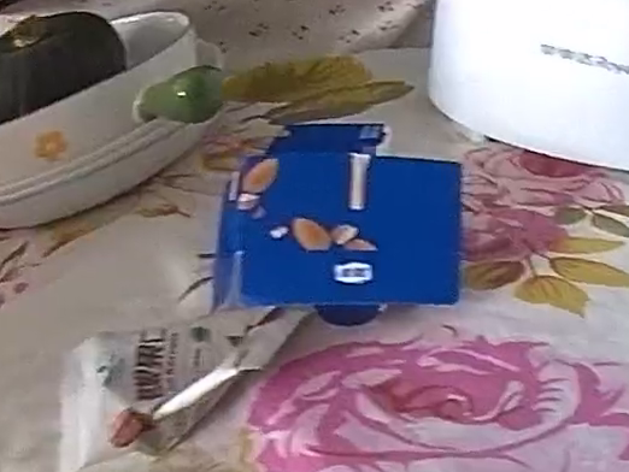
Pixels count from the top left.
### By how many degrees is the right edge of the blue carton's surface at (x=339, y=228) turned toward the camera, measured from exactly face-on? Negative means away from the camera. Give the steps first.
Normal (right, down, forward): [0.09, -0.47, -0.88]
Result: -8

